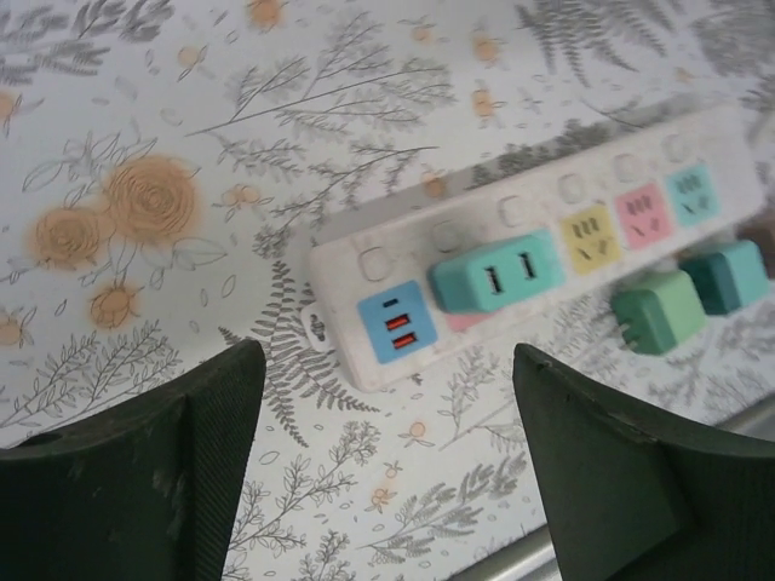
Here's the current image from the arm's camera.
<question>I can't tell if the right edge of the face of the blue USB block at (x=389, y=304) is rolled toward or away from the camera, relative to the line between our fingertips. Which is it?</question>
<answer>away from the camera</answer>
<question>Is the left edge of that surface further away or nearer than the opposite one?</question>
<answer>nearer</answer>
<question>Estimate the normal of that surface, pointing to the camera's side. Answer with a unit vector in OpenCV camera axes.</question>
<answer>(0.28, -0.05, -0.96)</answer>
